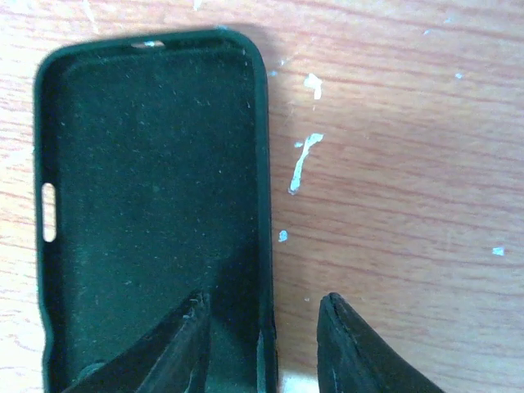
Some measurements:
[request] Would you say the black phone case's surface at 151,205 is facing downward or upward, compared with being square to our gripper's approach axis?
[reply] up
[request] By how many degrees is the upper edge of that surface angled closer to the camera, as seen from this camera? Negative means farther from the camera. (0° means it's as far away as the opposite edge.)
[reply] 3
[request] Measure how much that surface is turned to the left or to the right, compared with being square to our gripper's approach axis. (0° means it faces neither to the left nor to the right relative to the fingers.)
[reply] left by 8°
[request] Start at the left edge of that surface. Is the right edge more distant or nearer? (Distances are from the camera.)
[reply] nearer
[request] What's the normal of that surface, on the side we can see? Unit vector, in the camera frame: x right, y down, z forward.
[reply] (-0.14, 0.02, -0.99)
